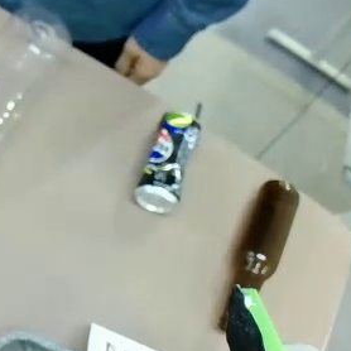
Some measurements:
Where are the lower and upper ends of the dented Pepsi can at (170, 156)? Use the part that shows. (149, 210) and (191, 102)
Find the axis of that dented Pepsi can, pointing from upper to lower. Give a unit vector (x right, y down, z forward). (-0.31, 0.82, -0.48)
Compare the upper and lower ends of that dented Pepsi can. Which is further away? Upper
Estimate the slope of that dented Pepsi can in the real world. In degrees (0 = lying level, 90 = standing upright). 1°
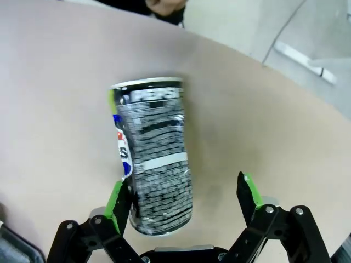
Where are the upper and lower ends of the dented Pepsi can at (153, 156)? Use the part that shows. (140, 79) and (169, 233)
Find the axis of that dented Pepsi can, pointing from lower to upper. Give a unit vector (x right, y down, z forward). (-0.16, -0.98, -0.09)
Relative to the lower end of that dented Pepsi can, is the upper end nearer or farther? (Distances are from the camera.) Nearer
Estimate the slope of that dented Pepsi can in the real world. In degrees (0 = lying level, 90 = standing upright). 8°
